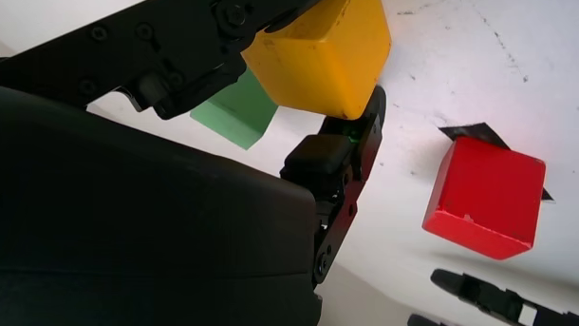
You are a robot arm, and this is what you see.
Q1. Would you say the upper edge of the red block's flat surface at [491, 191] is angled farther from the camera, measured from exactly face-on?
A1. Yep.

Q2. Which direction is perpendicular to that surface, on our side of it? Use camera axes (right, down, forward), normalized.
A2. x=-0.13, y=-0.36, z=-0.92

